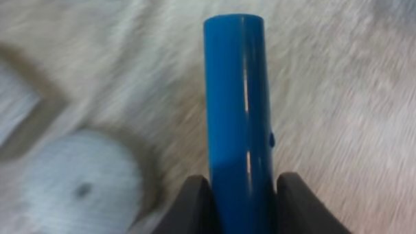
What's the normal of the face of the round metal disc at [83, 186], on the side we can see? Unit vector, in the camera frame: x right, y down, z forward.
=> (-0.16, 0.12, -0.98)
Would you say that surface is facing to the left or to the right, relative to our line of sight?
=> left
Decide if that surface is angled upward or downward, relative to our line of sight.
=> down
